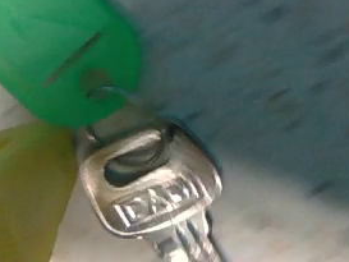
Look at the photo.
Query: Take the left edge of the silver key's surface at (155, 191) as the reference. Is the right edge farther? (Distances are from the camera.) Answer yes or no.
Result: no
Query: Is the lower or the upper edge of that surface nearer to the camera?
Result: upper
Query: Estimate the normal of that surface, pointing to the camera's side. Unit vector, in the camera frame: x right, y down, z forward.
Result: (-0.25, 0.44, -0.87)
